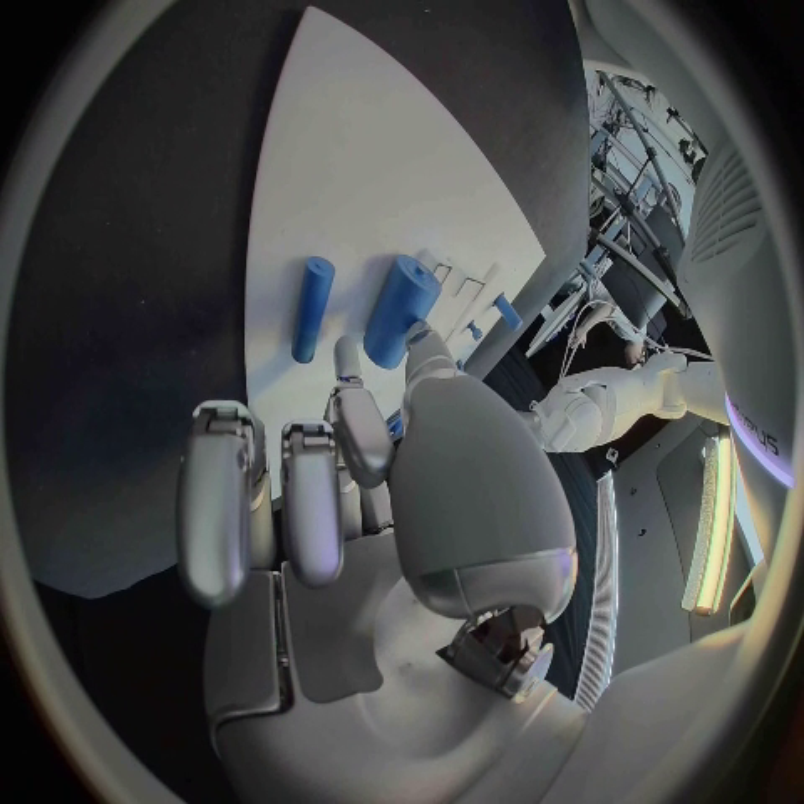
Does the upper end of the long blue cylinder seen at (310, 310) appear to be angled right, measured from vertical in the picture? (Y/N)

Y

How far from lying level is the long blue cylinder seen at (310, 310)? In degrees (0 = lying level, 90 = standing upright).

0°

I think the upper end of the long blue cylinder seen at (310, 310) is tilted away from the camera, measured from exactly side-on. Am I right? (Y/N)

N

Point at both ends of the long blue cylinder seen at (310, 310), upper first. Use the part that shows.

(322, 258) and (301, 362)

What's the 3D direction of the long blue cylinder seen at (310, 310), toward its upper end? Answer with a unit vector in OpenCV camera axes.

[0.46, -0.58, -0.67]

